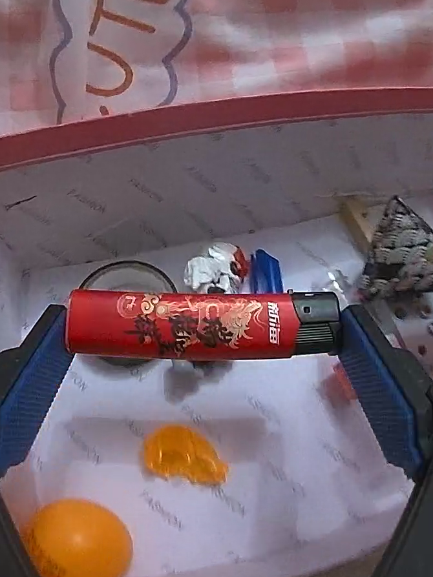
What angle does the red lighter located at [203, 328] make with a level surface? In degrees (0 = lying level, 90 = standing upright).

2°

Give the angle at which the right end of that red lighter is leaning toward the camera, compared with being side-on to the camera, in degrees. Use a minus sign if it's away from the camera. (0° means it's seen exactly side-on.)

-4

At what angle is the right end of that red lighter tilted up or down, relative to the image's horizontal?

0°

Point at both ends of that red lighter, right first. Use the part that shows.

[341, 324] and [65, 322]

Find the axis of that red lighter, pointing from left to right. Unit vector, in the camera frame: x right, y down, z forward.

(1.00, 0.01, 0.10)

